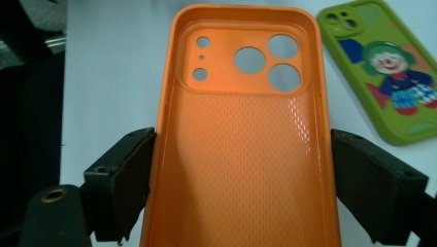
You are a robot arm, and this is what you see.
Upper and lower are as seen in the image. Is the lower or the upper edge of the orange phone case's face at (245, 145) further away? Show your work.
Normal (right, down, forward): [-0.01, -0.33, -0.95]
Result: upper
